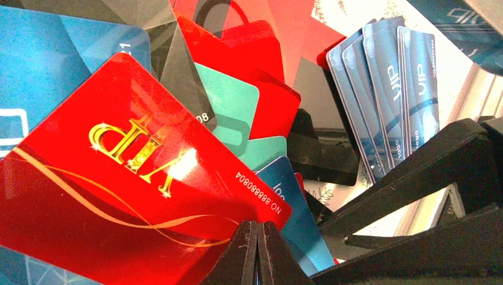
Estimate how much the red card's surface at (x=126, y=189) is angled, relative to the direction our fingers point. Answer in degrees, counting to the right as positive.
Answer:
35
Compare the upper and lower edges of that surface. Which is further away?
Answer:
The lower edge
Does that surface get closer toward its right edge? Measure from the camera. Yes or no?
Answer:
No
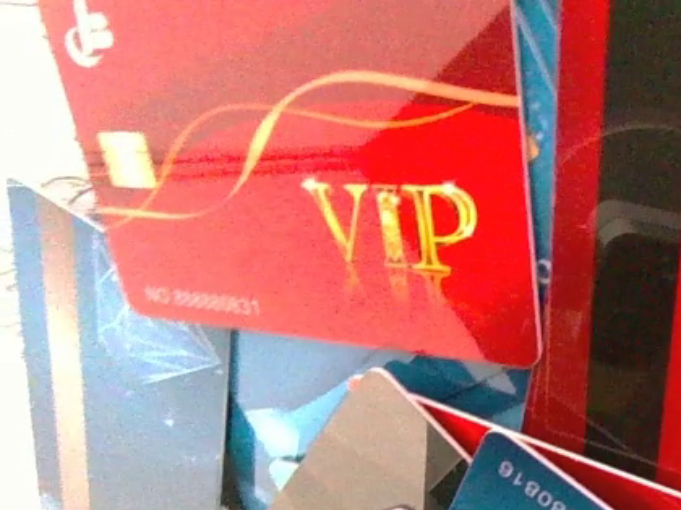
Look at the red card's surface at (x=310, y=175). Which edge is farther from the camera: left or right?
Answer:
The left edge
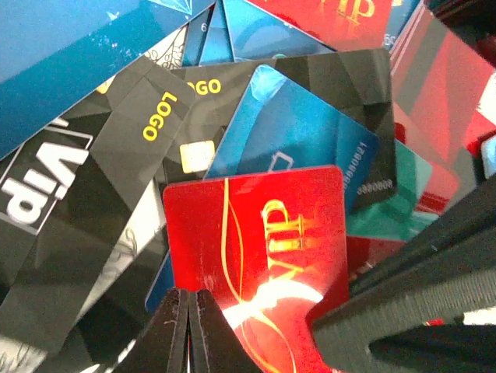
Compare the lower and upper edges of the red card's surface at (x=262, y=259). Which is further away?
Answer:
The lower edge
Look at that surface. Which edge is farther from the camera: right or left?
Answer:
The right edge
